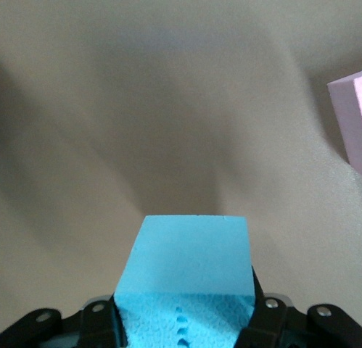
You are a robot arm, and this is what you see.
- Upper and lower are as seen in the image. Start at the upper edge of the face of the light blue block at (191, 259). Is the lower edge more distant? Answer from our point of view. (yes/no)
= no
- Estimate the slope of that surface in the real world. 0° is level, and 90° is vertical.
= 83 deg
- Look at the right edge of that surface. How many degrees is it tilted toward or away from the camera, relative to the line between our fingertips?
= 0 deg
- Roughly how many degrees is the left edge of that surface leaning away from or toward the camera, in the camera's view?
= 4 deg away from the camera
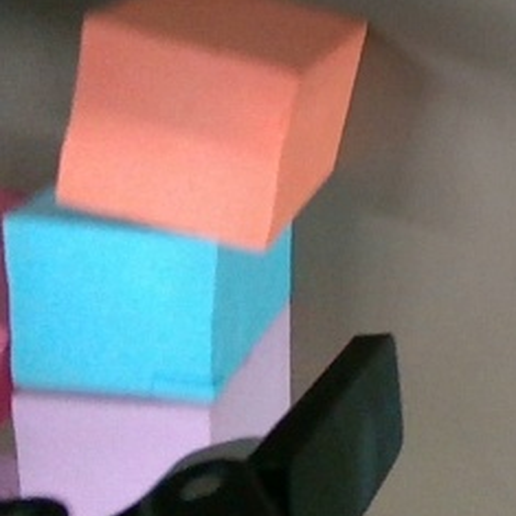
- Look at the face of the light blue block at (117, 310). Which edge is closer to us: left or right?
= the right edge
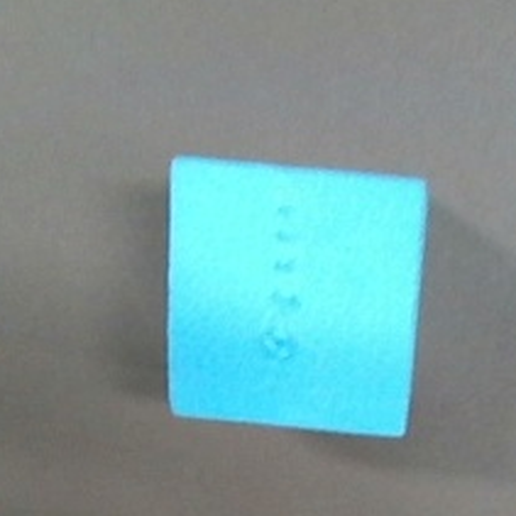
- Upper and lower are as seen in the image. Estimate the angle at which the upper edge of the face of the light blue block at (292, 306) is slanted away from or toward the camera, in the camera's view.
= 2 deg toward the camera
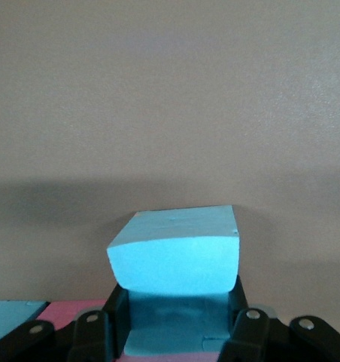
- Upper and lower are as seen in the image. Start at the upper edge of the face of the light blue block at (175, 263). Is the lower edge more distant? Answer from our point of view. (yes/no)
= yes
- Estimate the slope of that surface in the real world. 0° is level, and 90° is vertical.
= 5 deg
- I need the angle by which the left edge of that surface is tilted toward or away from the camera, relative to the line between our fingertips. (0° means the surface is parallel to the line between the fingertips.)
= 3 deg away from the camera
